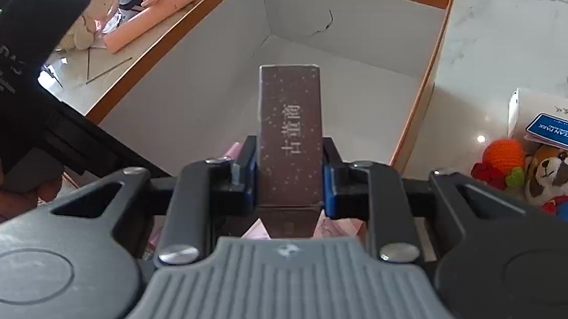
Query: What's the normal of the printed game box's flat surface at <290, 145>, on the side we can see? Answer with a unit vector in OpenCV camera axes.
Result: (-0.02, -0.25, -0.97)
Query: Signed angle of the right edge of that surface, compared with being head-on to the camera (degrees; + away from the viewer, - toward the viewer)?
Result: 0
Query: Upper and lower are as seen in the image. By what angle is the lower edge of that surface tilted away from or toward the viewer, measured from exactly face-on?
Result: 16 degrees toward
